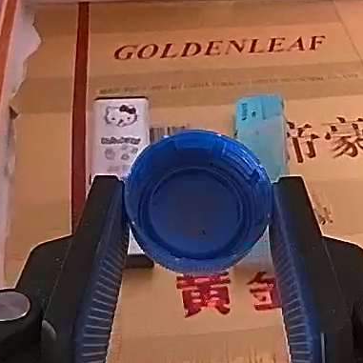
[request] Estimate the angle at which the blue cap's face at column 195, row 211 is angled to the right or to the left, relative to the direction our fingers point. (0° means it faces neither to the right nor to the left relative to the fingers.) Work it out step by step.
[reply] Normal (right, down, forward): [0.12, -0.03, -0.99]
Fingers: [0.02, -0.48, 0.87]
Result: 10° to the right
